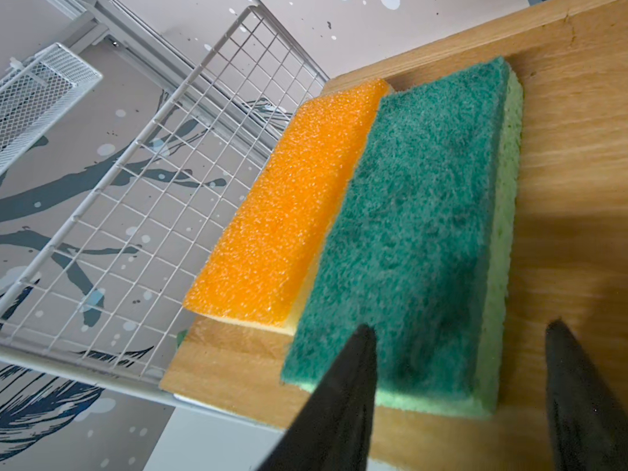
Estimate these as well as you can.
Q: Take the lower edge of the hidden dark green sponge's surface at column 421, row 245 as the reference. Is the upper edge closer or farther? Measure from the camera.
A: Farther.
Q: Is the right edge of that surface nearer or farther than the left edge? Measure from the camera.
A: Nearer.
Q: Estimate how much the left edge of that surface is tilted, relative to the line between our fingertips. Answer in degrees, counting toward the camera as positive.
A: -30
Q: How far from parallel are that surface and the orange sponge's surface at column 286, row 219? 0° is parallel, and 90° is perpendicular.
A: 1 deg.
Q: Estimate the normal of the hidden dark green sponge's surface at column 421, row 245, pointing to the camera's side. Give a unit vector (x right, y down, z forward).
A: x=-0.70, y=-0.48, z=-0.53
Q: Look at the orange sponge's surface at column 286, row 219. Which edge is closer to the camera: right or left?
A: The right edge.
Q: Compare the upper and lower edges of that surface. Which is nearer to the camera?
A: The lower edge.
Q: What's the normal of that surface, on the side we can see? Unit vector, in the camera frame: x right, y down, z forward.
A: x=-0.70, y=-0.46, z=-0.54
